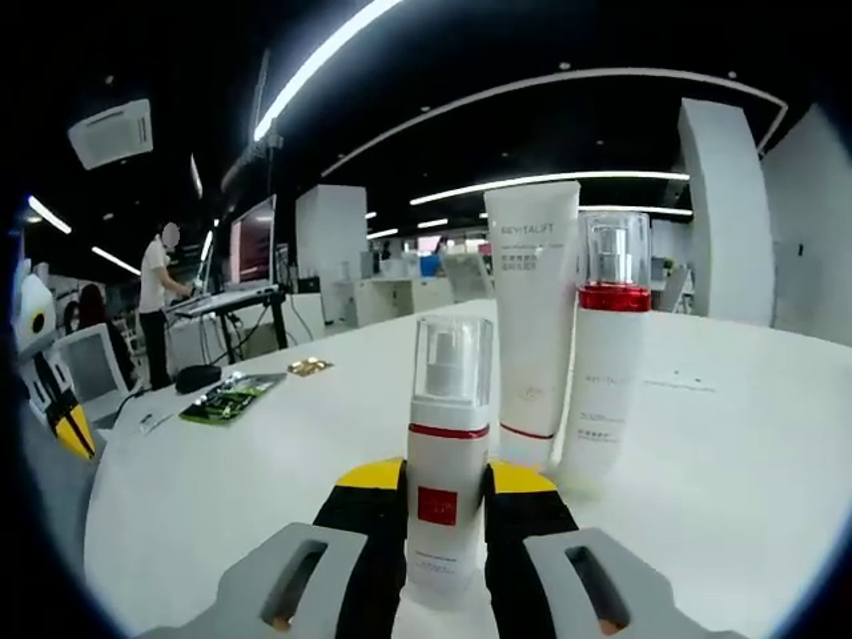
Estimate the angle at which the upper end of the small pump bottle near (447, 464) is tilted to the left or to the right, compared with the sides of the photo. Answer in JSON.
{"direction": "right", "degrees": 3}

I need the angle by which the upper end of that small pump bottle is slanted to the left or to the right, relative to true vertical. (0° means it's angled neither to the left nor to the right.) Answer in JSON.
{"direction": "right", "degrees": 7}

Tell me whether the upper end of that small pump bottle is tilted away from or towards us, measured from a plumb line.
Away

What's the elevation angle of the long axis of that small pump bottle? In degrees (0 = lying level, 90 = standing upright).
71 deg

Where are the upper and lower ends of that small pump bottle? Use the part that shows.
(454, 317) and (438, 606)

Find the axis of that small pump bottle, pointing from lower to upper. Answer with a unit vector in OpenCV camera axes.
x=0.05, y=-0.99, z=0.11

